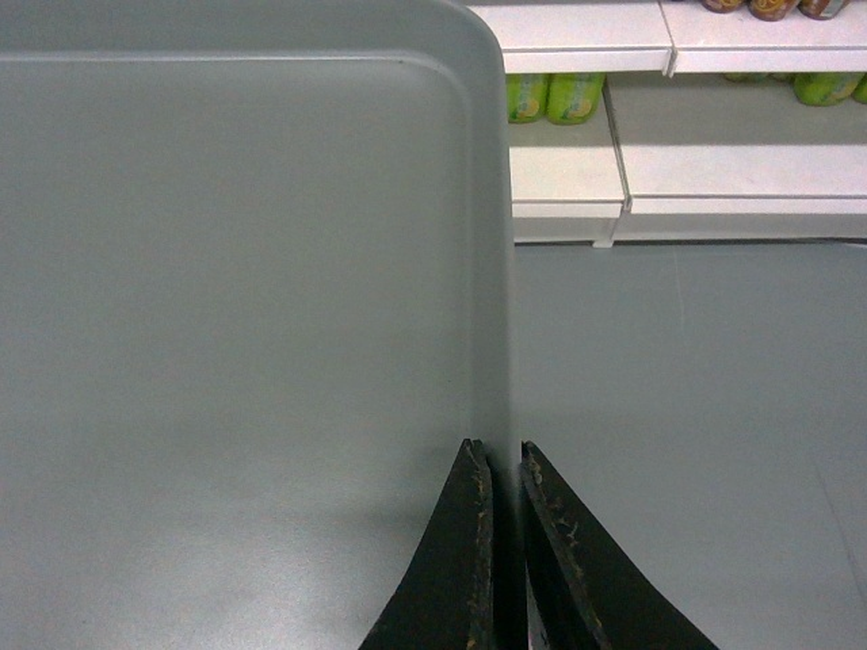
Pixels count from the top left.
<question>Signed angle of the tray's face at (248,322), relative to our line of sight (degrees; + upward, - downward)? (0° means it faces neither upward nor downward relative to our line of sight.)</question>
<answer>29</answer>
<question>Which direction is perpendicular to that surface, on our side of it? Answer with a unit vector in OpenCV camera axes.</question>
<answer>(-0.02, -0.45, -0.89)</answer>
